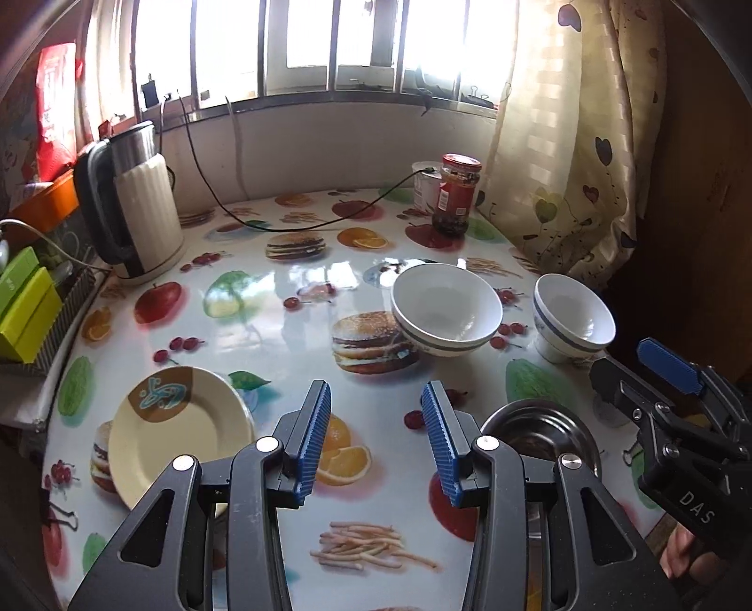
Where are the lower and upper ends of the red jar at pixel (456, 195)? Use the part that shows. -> (447, 235) and (464, 155)
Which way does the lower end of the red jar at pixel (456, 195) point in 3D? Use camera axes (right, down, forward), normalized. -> [-0.07, 0.73, 0.68]
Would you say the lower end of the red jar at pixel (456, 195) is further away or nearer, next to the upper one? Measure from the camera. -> further away
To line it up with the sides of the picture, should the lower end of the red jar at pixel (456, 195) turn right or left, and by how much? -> turn it right by 12°
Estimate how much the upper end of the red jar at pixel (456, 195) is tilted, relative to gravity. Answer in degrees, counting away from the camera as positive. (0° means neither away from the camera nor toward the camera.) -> 1
